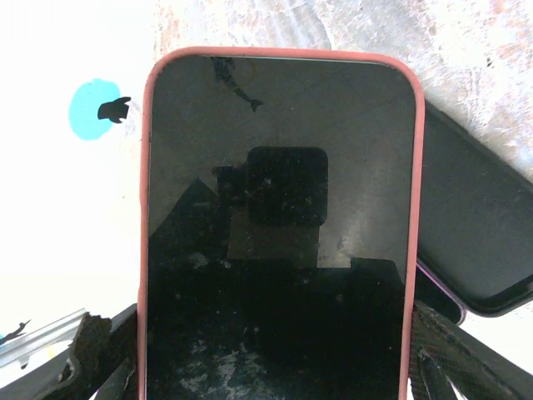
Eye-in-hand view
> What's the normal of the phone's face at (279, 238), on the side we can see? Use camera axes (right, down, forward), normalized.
[0.01, 0.04, -1.00]
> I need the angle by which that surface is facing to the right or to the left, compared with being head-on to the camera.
To the right by 3 degrees.
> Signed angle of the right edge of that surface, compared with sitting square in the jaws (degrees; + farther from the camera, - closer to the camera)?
2
